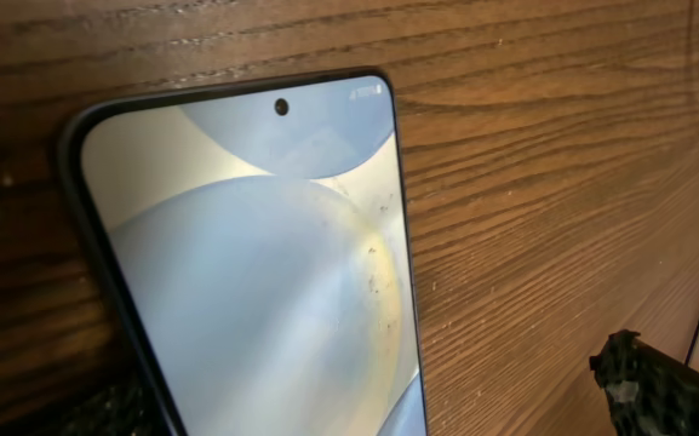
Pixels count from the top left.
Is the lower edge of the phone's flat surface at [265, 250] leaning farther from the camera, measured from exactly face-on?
yes
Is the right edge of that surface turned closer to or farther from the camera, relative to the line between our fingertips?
farther
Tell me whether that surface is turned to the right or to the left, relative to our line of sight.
right
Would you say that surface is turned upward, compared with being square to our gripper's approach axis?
yes
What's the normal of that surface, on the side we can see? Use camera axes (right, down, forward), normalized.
[0.51, 0.23, -0.83]
